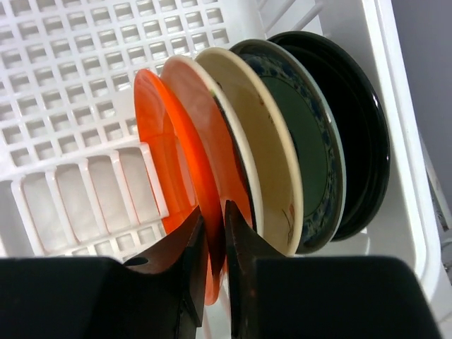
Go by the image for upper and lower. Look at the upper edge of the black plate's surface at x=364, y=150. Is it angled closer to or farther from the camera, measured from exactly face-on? Closer to the camera
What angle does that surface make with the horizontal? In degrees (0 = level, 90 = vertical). 47 degrees
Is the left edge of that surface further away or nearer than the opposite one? Further away
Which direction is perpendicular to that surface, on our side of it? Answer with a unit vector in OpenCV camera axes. (-0.59, 0.20, -0.78)
